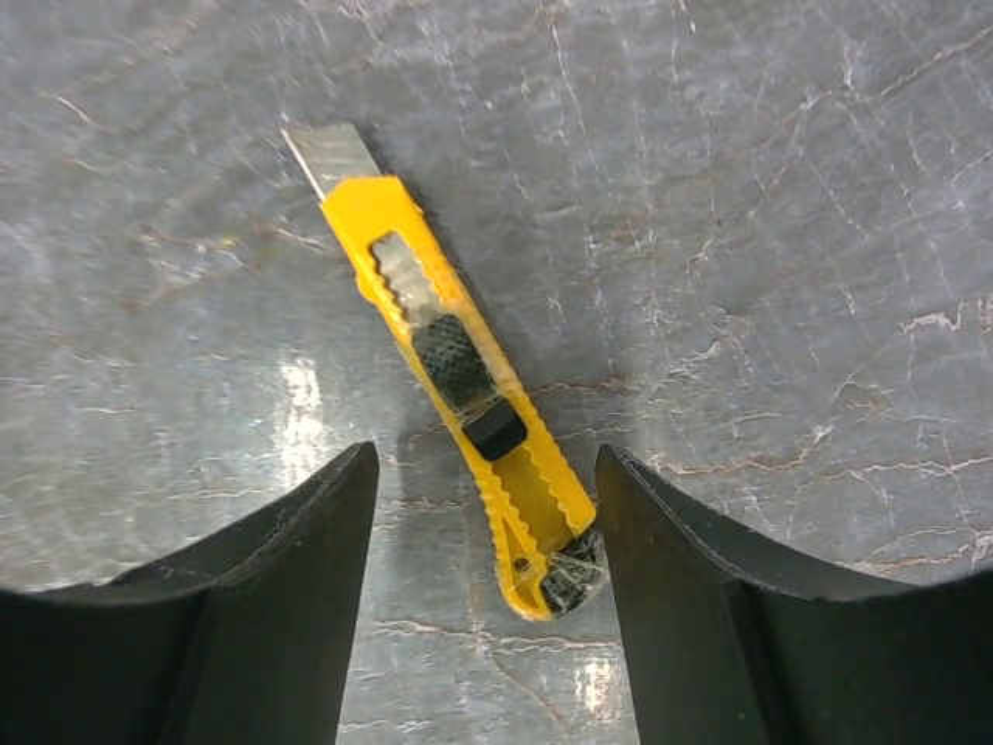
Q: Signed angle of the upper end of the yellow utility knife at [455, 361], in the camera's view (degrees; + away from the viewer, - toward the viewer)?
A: 4
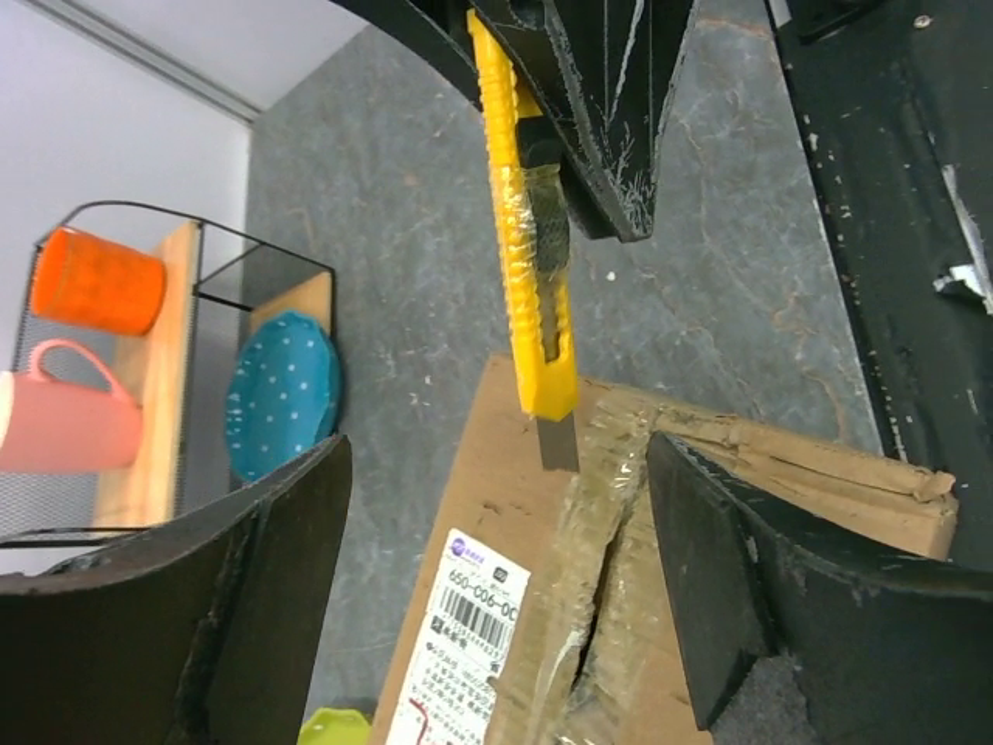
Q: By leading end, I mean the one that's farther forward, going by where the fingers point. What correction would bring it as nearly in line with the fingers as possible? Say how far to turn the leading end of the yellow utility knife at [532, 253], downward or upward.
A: Turn it down by 54°.
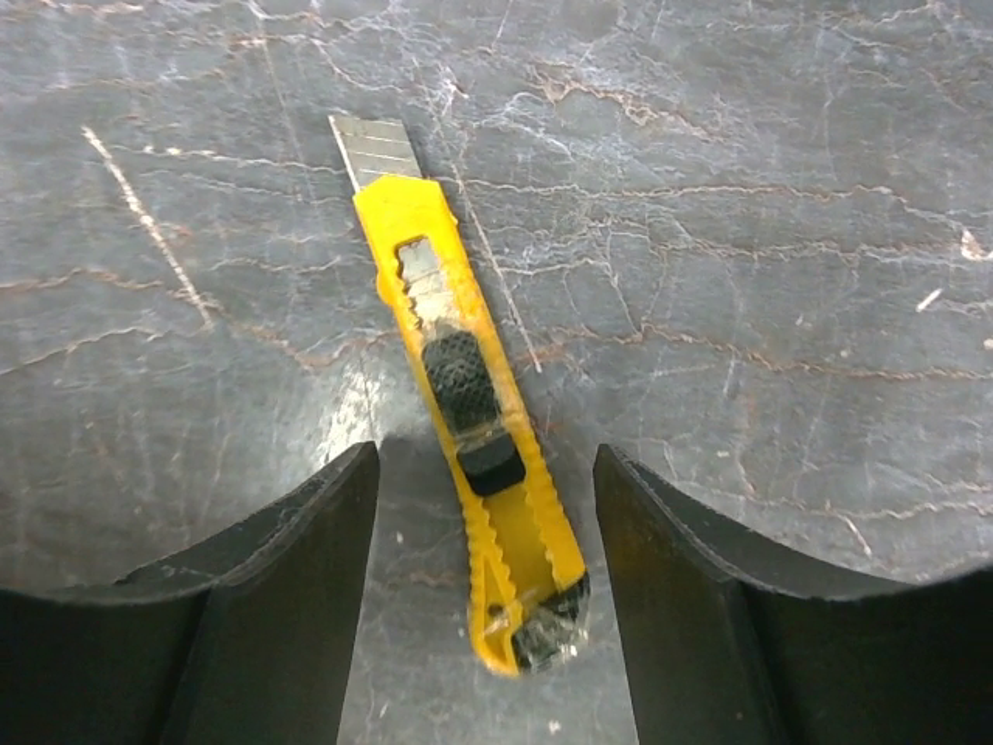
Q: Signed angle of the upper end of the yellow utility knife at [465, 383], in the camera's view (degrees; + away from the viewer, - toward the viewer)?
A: 6
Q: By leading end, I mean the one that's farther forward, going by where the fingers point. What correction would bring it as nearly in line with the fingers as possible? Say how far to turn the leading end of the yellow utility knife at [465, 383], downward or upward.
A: Turn it down by 36°.
